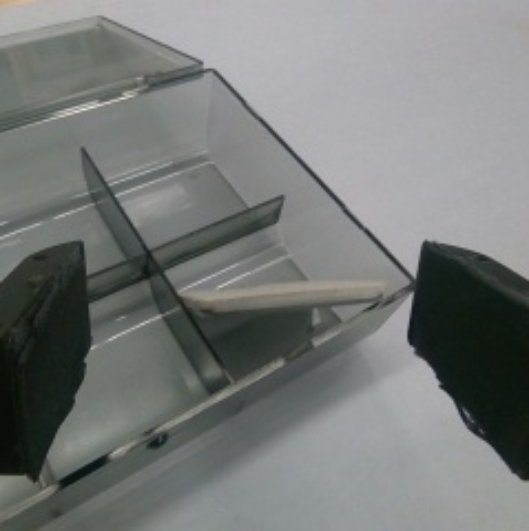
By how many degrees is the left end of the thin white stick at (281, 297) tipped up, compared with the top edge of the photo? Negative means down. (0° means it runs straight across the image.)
-4
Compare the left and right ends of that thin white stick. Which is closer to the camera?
Left.
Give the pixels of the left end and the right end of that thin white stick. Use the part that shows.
(181, 304) and (387, 290)
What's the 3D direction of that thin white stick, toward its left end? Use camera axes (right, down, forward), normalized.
x=-0.96, y=0.05, z=-0.28
